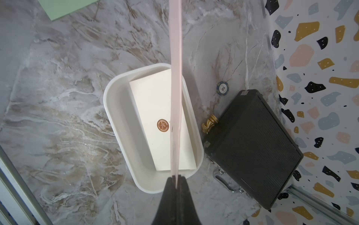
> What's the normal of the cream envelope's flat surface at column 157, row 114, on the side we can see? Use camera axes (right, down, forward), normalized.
[-0.23, 0.28, -0.93]
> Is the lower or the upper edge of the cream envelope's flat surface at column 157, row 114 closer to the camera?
Upper.
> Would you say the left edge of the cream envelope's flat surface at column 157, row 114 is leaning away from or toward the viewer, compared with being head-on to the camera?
Away.
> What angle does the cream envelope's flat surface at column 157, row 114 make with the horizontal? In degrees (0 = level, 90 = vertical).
32°.
